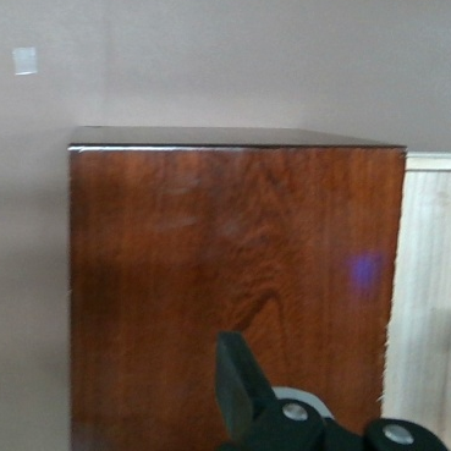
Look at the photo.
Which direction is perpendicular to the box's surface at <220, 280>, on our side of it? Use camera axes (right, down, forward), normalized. x=0.28, y=0.26, z=-0.92
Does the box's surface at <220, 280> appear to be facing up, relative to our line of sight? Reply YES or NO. NO
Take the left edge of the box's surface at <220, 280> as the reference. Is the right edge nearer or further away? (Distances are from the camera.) Further away.
